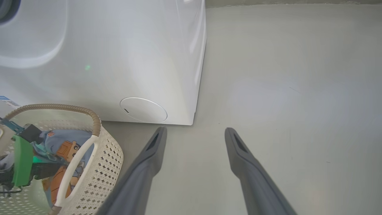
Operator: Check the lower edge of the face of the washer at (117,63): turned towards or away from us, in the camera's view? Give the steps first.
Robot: Normal (right, down, forward): x=-0.14, y=0.82, z=-0.55
Result: Away.
